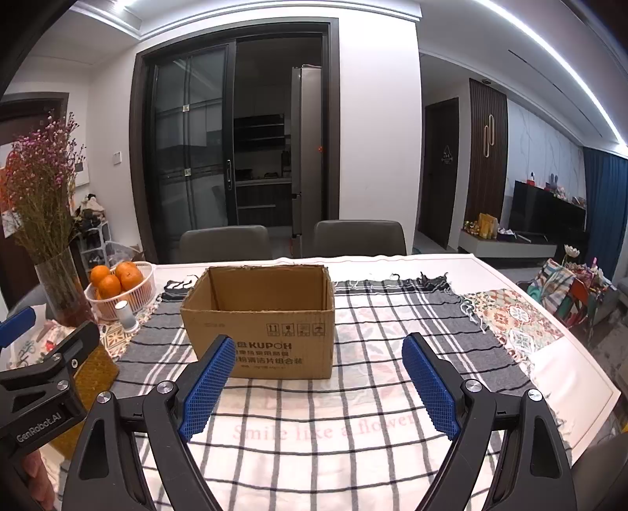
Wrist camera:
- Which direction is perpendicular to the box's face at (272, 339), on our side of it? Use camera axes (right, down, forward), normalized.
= x=0.02, y=0.40, z=-0.92
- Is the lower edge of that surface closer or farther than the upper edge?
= Farther.
